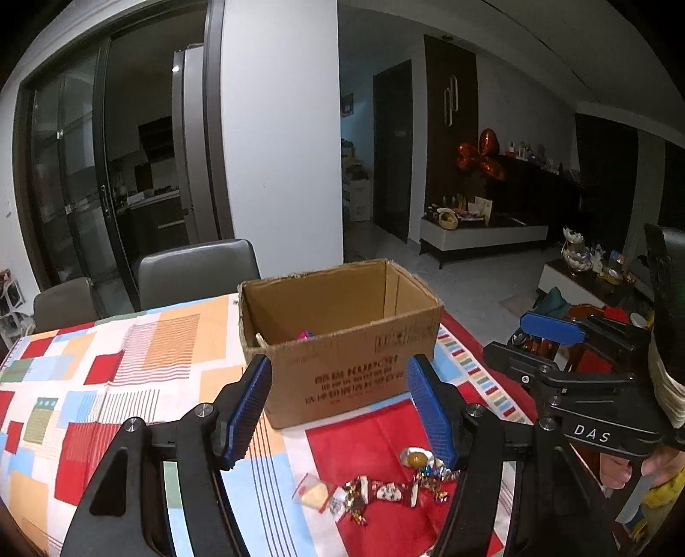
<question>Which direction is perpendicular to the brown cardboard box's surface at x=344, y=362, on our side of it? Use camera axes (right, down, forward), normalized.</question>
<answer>x=0.33, y=0.45, z=-0.83</answer>
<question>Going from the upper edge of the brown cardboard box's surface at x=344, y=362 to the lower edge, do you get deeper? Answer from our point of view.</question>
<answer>Yes.</answer>
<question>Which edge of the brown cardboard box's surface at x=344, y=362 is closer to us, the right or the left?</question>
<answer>The left edge.</answer>
